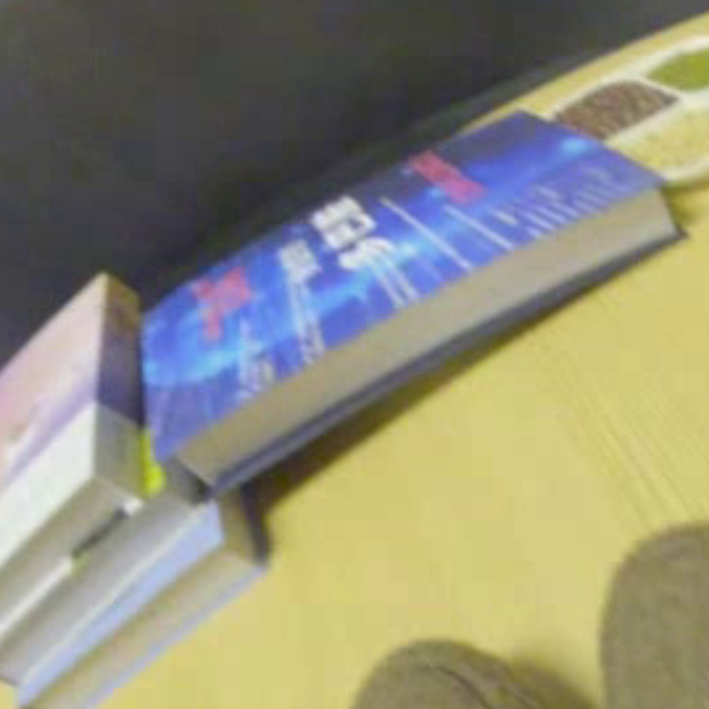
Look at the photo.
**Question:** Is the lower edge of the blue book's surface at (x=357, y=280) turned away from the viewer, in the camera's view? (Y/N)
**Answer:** N

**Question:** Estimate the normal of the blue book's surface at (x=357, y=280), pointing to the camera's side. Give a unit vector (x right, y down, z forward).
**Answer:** [-0.50, -0.71, -0.50]

